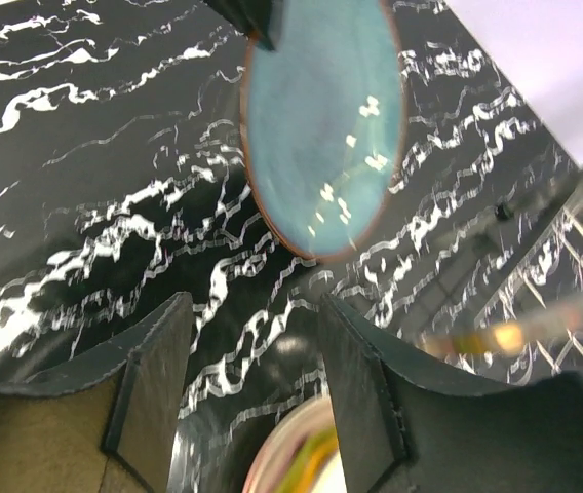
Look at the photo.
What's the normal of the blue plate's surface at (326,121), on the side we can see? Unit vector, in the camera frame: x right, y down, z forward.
[0.57, 0.17, -0.80]
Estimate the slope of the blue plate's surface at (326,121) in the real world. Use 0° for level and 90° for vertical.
30°
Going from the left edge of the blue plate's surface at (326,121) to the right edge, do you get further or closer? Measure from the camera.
further
